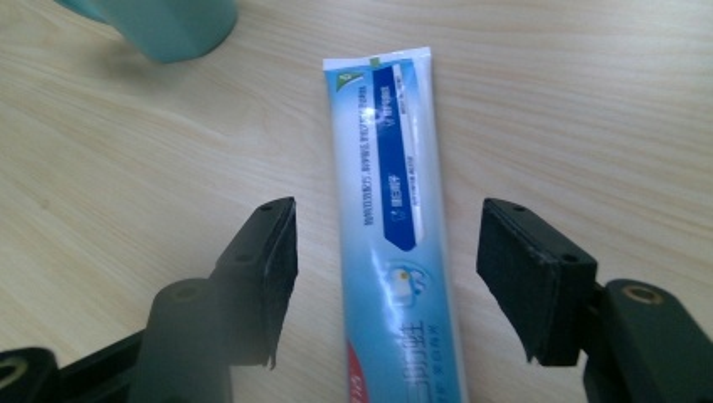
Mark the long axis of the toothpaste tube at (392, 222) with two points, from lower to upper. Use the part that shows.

(408, 402) and (377, 53)

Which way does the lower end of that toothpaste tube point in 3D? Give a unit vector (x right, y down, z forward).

x=0.02, y=0.85, z=-0.53

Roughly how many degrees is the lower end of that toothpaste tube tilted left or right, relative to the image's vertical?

Right by 5 degrees

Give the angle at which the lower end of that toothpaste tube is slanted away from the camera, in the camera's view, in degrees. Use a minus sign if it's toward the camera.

-36

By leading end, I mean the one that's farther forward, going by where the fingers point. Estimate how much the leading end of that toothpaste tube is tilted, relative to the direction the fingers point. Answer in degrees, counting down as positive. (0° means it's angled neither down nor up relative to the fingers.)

-40

